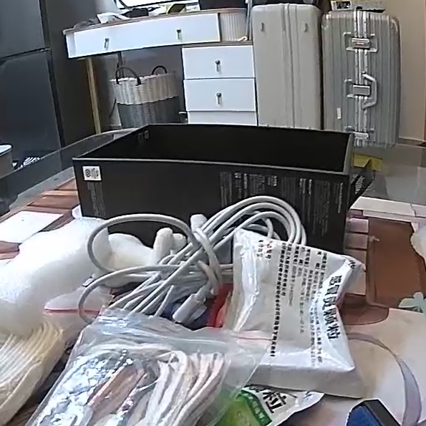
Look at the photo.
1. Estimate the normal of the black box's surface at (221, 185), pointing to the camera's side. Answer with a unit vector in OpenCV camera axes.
(-0.32, 0.33, -0.89)
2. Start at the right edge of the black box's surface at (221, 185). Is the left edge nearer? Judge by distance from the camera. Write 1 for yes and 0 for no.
0
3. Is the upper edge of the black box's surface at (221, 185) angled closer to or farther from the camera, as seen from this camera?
closer to the camera
